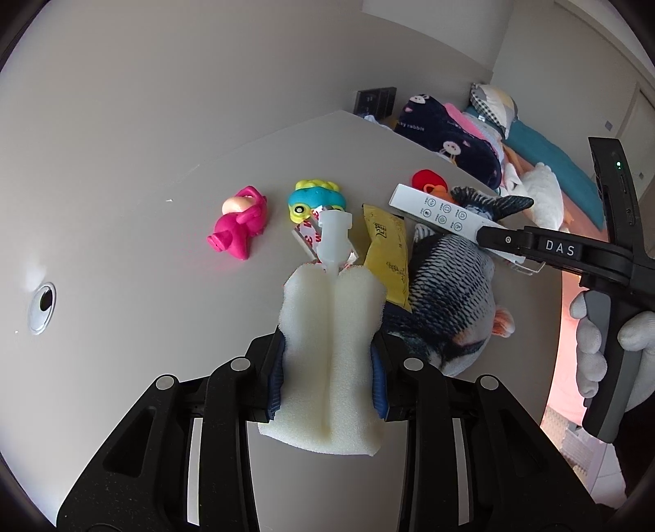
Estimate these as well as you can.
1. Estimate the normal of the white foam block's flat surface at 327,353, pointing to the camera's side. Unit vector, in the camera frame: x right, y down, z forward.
(0.09, -0.52, -0.85)
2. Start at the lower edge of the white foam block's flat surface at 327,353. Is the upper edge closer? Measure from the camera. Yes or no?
no
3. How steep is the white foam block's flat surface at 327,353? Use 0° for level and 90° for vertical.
4 degrees
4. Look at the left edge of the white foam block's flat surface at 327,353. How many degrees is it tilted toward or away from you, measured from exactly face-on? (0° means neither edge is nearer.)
5 degrees toward
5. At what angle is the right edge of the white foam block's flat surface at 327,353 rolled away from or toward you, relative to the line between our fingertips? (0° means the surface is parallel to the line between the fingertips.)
4 degrees away
